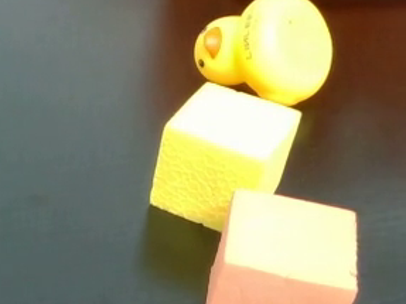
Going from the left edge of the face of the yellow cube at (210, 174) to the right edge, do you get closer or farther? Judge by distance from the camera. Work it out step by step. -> Normal (right, down, forward): x=-0.39, y=0.45, z=-0.80
Result: Closer
